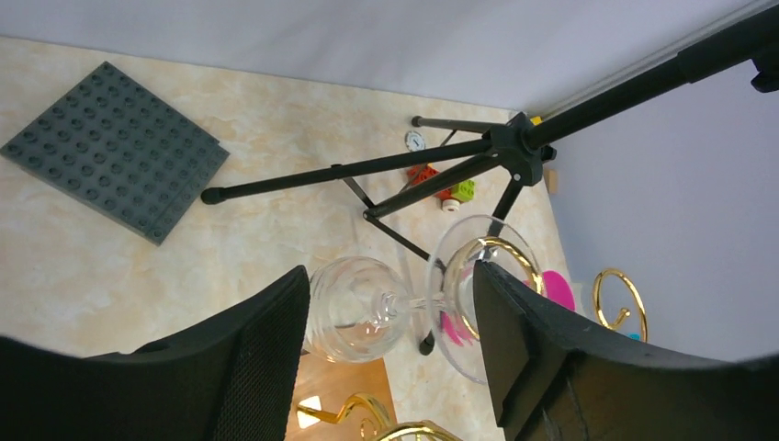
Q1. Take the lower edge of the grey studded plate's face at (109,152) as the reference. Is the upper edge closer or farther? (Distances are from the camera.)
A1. farther

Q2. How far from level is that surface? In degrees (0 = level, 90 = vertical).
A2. 1 degree

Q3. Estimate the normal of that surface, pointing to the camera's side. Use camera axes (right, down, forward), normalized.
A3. [0.57, -0.22, -0.80]

